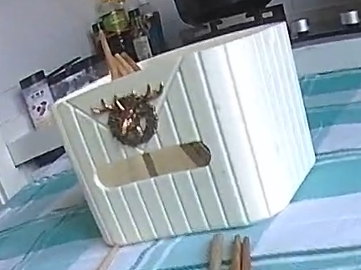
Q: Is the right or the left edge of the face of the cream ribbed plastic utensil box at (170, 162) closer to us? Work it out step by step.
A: Normal (right, down, forward): [-0.43, 0.34, -0.84]
Result: Right
